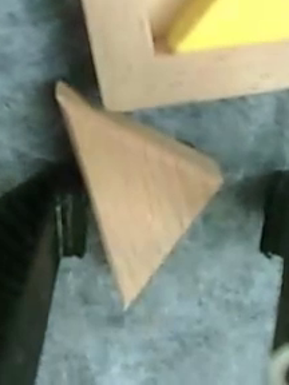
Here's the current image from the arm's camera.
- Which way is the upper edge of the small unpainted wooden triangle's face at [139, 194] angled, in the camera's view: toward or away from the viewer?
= toward
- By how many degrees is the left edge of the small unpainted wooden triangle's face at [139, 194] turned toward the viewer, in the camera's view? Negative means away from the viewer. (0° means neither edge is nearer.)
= 2
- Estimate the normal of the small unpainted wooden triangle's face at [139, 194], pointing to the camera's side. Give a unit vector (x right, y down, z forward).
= [0.04, 0.53, -0.85]
